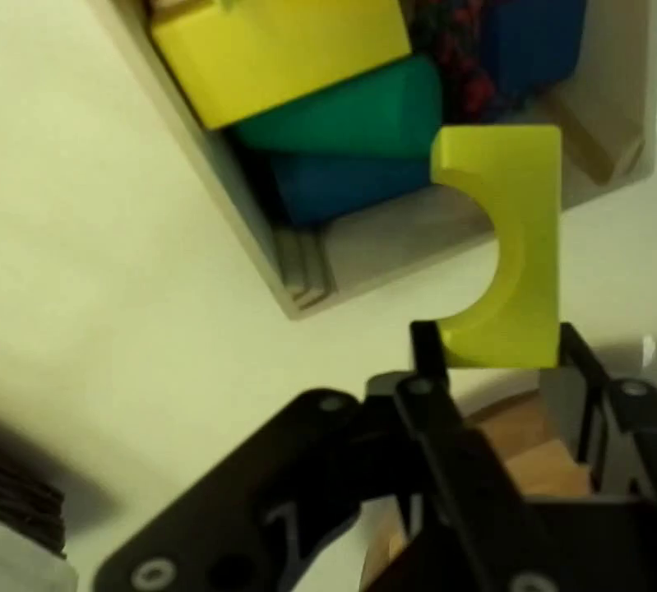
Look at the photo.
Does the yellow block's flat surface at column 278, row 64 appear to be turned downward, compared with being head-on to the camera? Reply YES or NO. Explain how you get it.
Normal (right, down, forward): [0.15, 0.61, -0.78]
Result: YES
